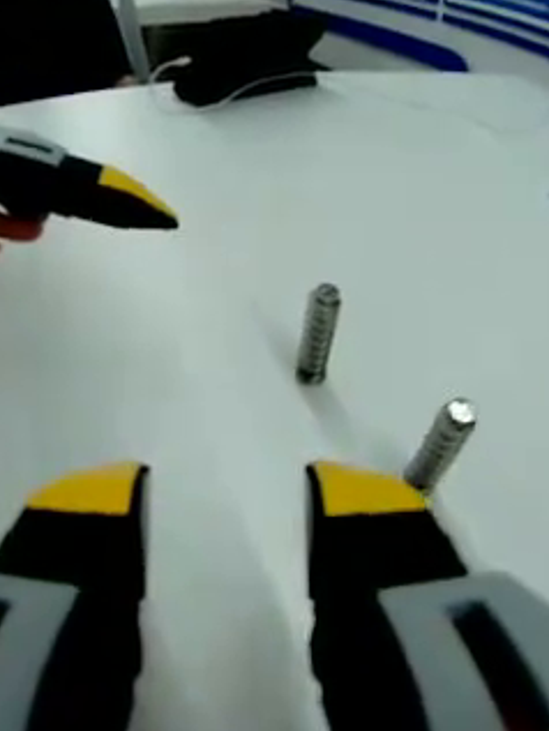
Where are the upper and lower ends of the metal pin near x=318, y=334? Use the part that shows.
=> x=327, y=284 and x=307, y=383
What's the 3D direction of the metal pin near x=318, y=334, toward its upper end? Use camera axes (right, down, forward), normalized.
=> x=0.08, y=-0.66, z=-0.74
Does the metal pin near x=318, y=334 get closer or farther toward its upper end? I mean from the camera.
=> closer
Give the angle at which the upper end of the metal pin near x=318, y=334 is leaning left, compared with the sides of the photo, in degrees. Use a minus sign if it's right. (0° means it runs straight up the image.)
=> -11
